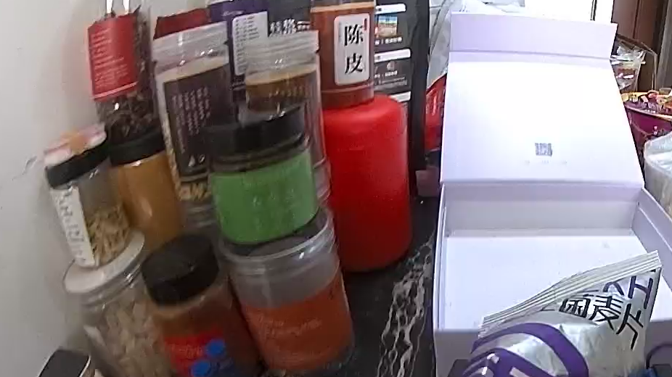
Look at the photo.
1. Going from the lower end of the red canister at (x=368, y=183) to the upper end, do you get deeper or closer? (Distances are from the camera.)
closer
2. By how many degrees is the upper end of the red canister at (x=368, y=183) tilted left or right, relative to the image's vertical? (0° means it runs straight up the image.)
left by 5°
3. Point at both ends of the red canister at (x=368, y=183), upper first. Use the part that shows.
(x=363, y=97) and (x=377, y=269)
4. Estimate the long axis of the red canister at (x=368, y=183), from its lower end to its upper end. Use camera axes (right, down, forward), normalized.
(-0.12, -0.93, -0.35)
